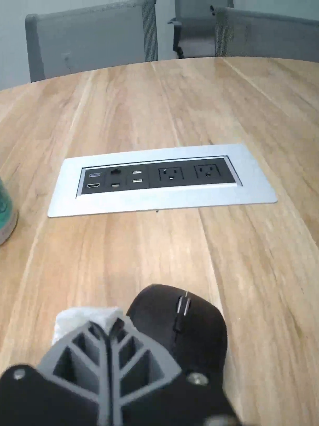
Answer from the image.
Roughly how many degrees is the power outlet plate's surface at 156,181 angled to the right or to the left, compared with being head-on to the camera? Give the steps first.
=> Normal (right, down, forward): [0.00, -0.74, -0.67]
Result: left by 2°
